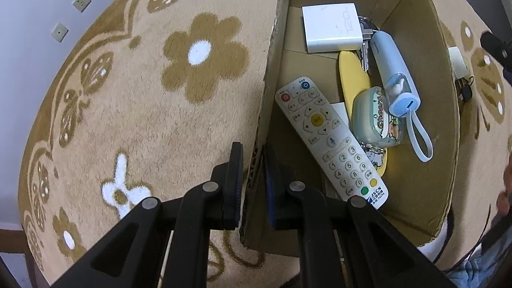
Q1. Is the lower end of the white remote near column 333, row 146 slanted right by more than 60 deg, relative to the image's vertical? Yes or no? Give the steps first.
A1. Ends: lower column 377, row 208; upper column 285, row 84
Result: No.

